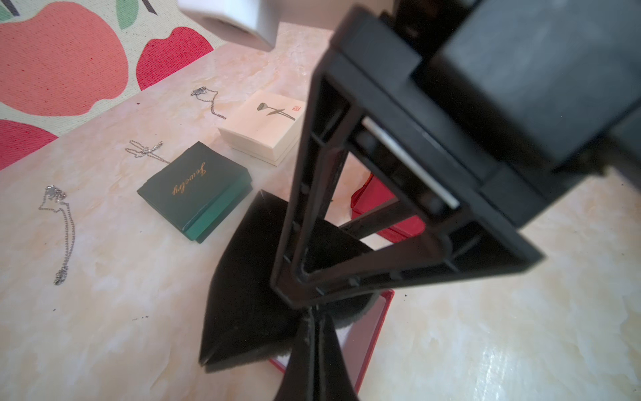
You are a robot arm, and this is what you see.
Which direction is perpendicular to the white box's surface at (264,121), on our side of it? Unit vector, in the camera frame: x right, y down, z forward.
(-0.06, -0.55, -0.83)
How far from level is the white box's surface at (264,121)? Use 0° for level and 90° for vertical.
1°
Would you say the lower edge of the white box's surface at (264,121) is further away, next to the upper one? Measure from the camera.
no
